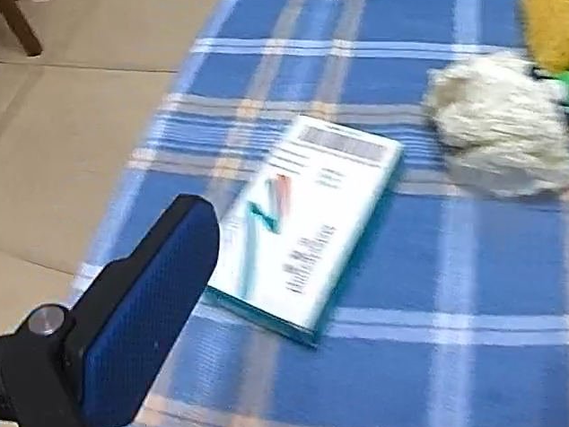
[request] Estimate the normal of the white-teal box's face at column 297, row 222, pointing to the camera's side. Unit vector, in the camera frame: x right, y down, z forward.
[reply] [-0.22, -0.55, -0.80]
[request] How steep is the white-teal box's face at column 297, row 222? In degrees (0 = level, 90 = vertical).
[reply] 1 deg
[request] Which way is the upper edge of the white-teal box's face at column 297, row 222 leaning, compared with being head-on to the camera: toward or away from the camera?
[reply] away
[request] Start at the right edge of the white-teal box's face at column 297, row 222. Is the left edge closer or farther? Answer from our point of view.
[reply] farther
